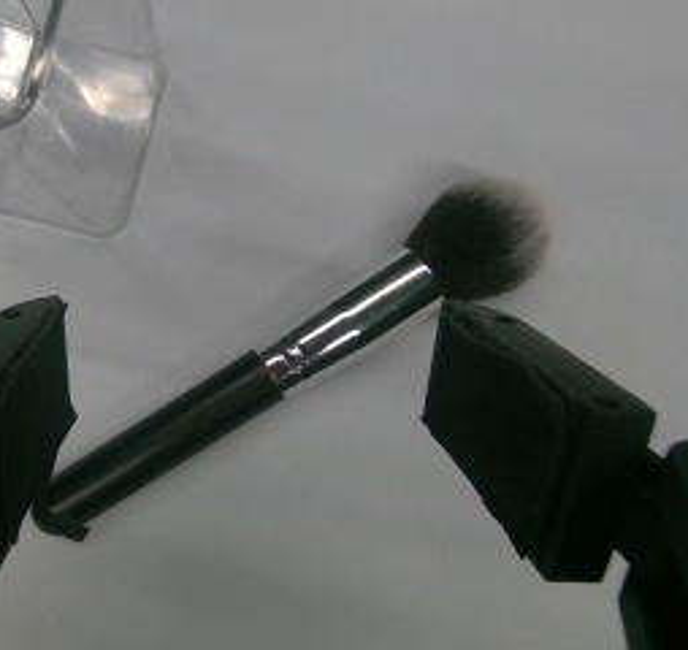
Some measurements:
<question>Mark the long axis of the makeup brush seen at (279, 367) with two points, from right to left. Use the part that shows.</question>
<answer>(538, 203) and (37, 520)</answer>
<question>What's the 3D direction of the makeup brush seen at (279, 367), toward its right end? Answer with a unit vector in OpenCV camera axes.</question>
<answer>x=0.83, y=-0.54, z=0.15</answer>
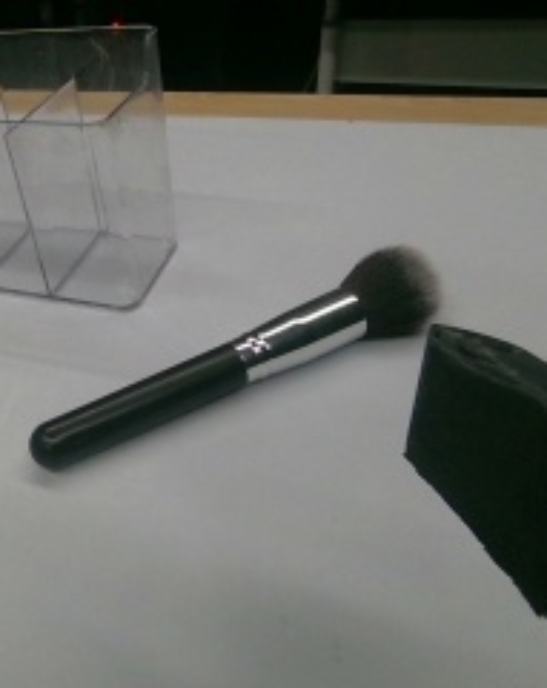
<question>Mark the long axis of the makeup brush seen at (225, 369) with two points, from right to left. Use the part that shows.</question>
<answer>(435, 276) and (32, 454)</answer>
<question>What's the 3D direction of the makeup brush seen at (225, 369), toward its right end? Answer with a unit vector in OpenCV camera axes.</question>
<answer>x=0.84, y=-0.38, z=0.39</answer>
